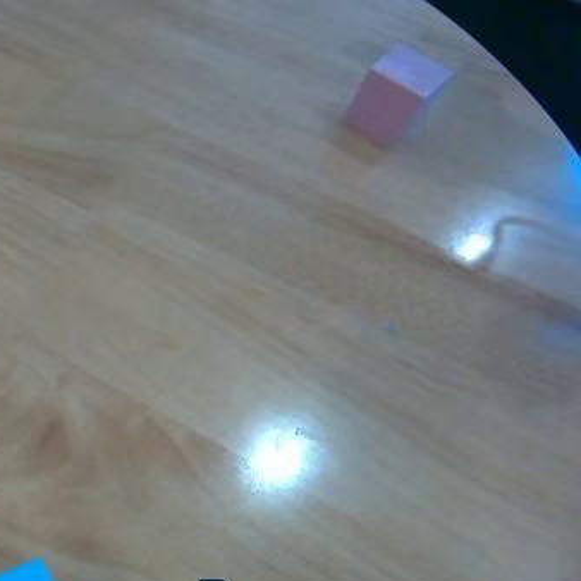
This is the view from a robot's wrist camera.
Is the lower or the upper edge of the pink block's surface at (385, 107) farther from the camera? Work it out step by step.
Normal (right, down, forward): [-0.49, 0.52, -0.70]
Result: The lower edge.
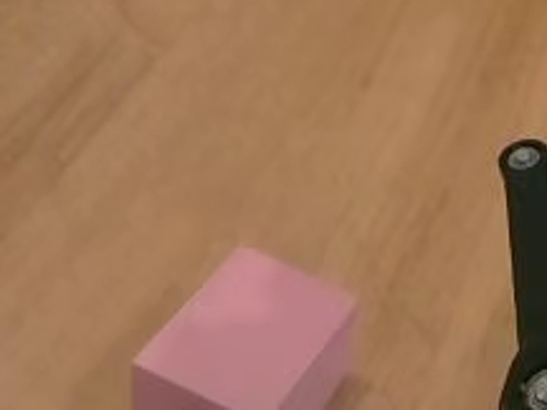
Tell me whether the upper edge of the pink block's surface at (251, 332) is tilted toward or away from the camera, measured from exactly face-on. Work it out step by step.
Normal (right, down, forward): [0.01, -0.60, -0.80]
Result: Away from the camera.
